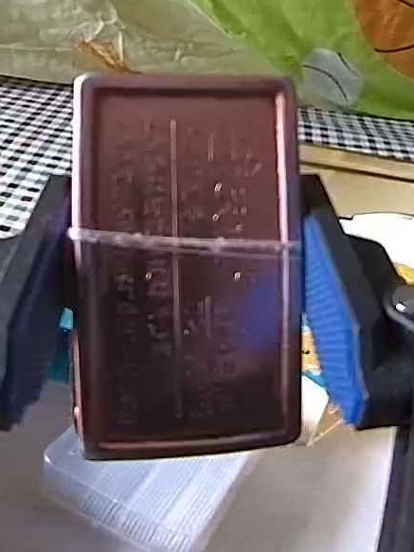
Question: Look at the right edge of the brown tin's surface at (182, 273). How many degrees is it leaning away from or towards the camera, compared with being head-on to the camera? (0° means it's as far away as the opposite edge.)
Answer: 7° away from the camera

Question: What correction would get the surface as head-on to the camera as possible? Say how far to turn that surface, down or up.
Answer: Turn it 5° up

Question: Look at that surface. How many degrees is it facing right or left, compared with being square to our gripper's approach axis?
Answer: 7° right

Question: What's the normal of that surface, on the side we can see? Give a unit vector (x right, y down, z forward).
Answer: x=0.16, y=0.09, z=-0.98

